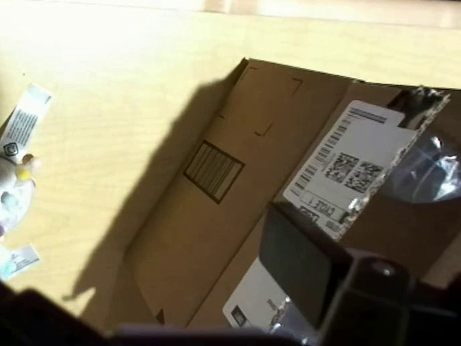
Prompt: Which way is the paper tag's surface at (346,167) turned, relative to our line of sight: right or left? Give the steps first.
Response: Normal (right, down, forward): (-0.77, -0.47, -0.43)
Result: Left.

